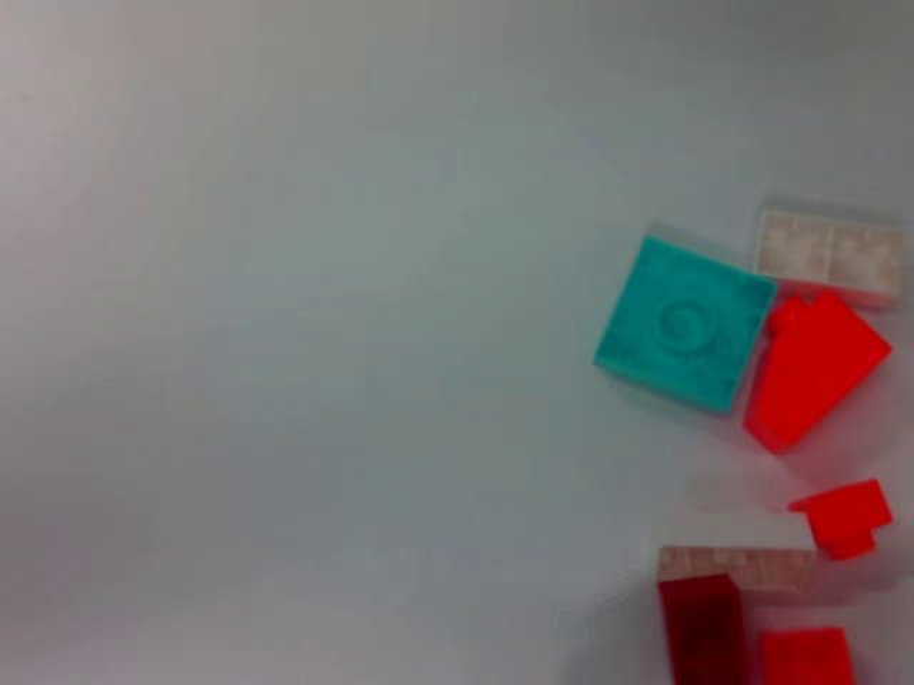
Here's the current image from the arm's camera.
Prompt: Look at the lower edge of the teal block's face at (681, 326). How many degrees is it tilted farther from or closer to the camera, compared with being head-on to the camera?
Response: 14 deg closer

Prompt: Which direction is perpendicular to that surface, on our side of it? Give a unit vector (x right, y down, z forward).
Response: (-0.12, -0.23, -0.97)

